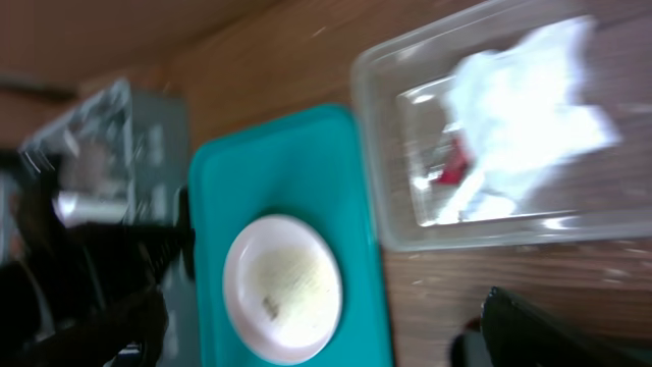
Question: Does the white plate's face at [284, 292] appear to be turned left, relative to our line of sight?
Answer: Yes

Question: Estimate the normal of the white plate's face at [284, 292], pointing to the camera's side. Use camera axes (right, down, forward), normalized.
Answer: [-0.48, -0.06, -0.88]

